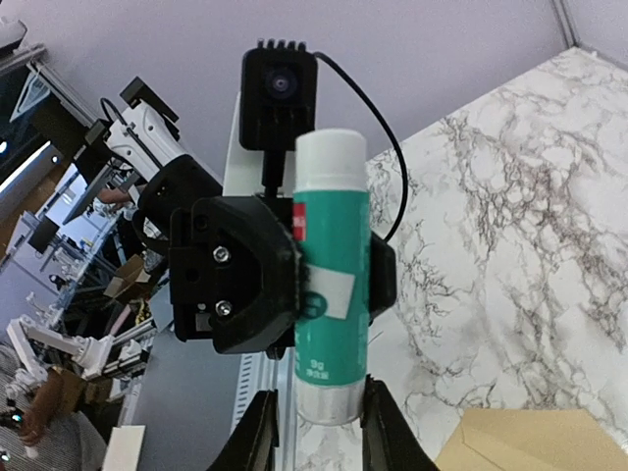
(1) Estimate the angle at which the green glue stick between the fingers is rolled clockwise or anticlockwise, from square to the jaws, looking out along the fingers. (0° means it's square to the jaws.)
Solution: 2 degrees anticlockwise.
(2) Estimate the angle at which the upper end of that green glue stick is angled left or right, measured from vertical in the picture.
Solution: 2 degrees left.
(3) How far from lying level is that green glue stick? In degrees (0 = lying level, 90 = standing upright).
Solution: 40 degrees.
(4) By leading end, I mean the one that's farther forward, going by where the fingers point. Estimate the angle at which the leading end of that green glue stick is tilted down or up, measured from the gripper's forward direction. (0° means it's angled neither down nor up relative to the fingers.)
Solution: 65 degrees up.
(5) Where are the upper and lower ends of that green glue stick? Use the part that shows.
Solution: (326, 129) and (337, 425)
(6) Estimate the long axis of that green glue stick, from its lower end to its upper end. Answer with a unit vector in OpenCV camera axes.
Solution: x=-0.04, y=-1.00, z=-0.03
